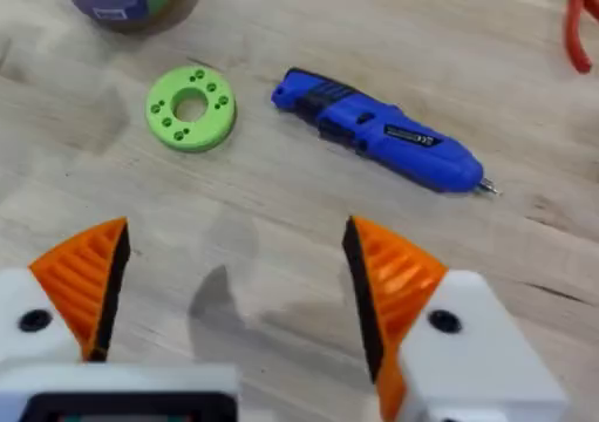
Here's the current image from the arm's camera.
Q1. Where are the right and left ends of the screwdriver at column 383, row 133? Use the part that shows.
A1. column 498, row 194 and column 280, row 78

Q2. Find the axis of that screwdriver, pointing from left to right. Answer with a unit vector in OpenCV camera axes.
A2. (0.85, 0.52, -0.09)

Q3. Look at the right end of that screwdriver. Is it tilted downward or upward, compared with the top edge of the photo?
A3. down

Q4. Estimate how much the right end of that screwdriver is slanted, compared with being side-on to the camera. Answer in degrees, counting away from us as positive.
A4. -2

